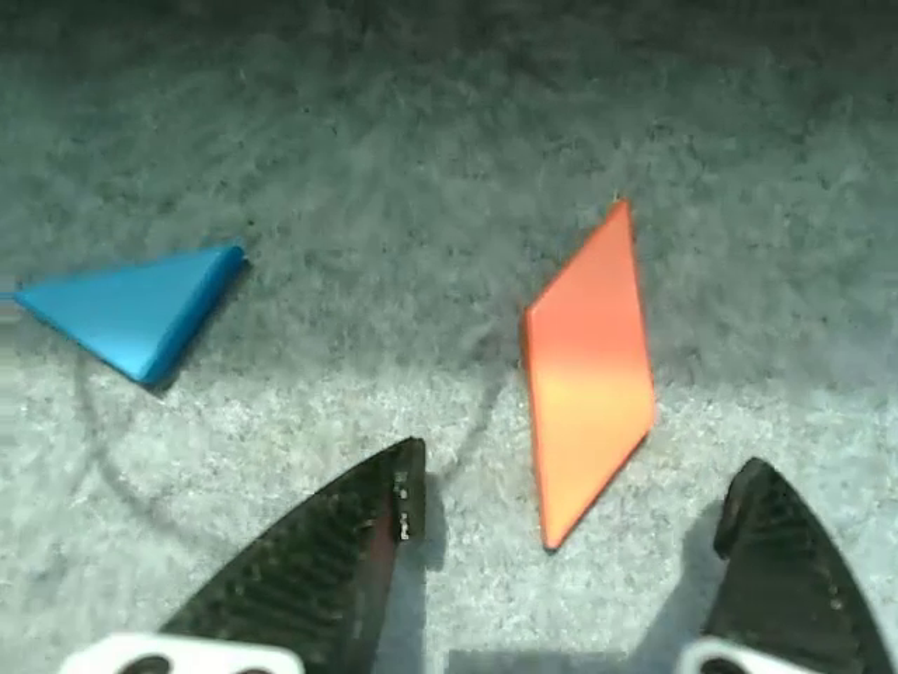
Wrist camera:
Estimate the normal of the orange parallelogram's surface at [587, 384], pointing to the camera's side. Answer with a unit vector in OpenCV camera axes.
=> [0.00, -0.17, -0.99]
